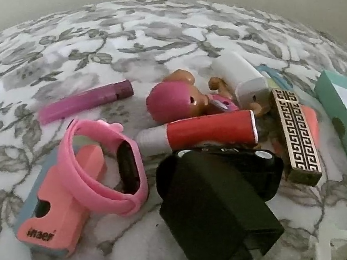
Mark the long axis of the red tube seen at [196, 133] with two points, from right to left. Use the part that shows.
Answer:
[256, 124] and [137, 146]
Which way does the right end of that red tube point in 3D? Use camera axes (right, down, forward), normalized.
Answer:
(0.92, -0.23, -0.32)
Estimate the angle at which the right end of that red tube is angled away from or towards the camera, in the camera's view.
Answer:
15 degrees towards
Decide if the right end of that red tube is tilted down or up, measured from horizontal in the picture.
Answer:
up
